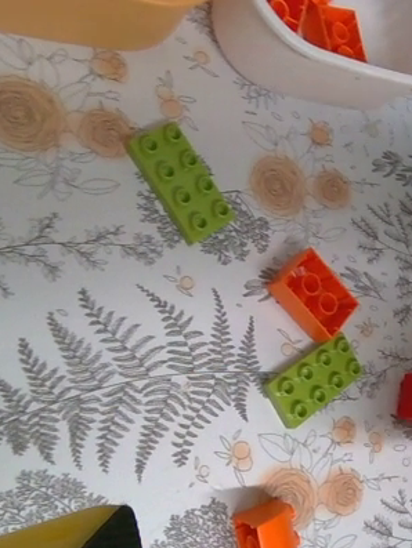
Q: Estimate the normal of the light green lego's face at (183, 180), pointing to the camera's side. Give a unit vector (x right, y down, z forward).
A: (0.34, -0.20, -0.92)
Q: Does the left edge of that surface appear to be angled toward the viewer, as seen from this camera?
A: yes
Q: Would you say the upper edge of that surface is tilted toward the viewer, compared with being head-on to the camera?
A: no
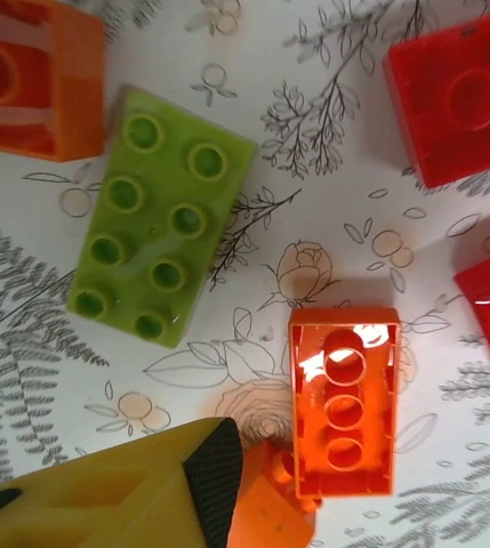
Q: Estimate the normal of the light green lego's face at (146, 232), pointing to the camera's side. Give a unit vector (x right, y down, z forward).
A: (-0.20, 0.34, -0.92)
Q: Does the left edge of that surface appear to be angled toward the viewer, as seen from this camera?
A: no
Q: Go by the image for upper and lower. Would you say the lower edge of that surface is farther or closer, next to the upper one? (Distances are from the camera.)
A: farther
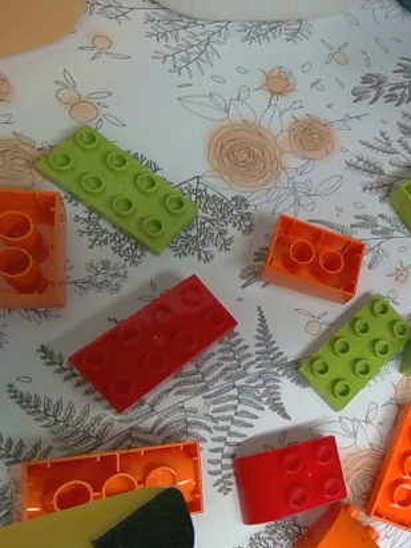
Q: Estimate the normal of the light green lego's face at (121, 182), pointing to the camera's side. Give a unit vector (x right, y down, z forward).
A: (0.07, -0.29, -0.95)
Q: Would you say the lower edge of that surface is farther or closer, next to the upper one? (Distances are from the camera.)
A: closer
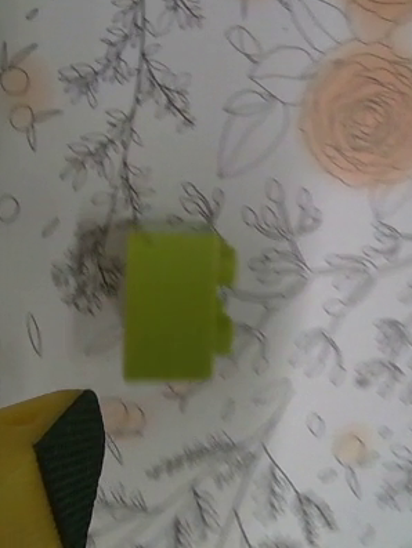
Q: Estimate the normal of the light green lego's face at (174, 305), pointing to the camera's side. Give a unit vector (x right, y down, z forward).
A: (0.10, 0.17, -0.98)
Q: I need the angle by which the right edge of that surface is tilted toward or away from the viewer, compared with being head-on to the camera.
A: away from the viewer by 2°
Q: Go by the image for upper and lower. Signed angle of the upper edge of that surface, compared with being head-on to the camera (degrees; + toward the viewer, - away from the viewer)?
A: 13
